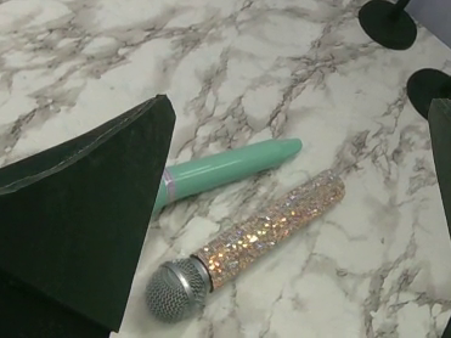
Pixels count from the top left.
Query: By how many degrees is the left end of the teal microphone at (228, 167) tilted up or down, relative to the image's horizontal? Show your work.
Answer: Ends: left (148, 192); right (301, 143)
Result: Down by 18 degrees.
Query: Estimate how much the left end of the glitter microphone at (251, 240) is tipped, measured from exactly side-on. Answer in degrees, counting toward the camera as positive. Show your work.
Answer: Ends: left (150, 310); right (339, 178)
Axis, right to left (right, down, forward): [-0.77, 0.40, -0.49]
Result: 30
